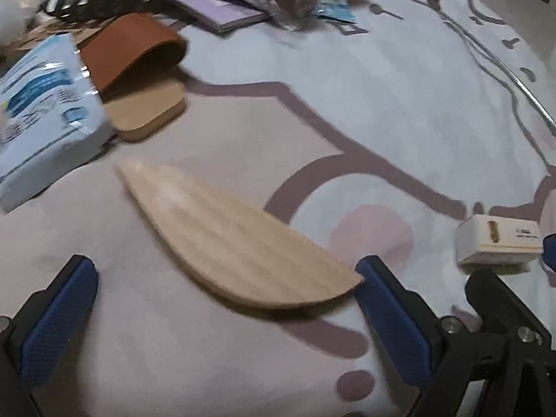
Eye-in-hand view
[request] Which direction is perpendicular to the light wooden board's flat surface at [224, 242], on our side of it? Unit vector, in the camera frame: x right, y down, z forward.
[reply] (0.14, -0.44, -0.88)
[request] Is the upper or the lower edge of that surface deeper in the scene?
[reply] upper
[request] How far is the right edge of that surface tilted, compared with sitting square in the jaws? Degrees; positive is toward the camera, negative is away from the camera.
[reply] 2
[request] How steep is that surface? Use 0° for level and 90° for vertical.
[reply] 2°
